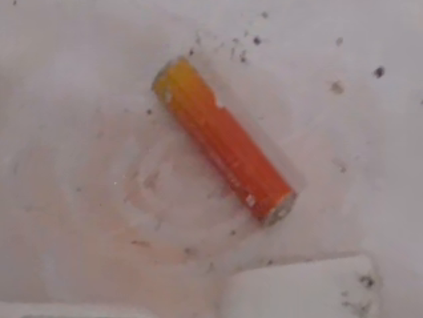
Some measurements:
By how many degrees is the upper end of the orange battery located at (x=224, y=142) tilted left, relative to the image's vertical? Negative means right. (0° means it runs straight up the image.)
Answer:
39
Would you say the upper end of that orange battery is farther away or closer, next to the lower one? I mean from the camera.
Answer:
farther away
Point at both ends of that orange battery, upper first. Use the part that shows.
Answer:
(x=163, y=68) and (x=284, y=214)
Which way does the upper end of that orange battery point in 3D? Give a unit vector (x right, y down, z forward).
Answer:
x=-0.65, y=-0.72, z=0.25
